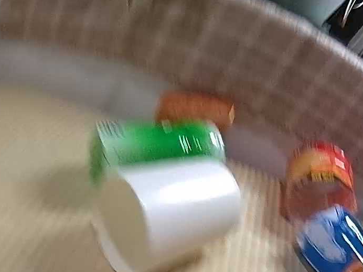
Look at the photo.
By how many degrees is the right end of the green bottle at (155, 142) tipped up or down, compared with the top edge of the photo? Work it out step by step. Ends: right (224, 137); left (88, 151)
Result: 6 degrees up
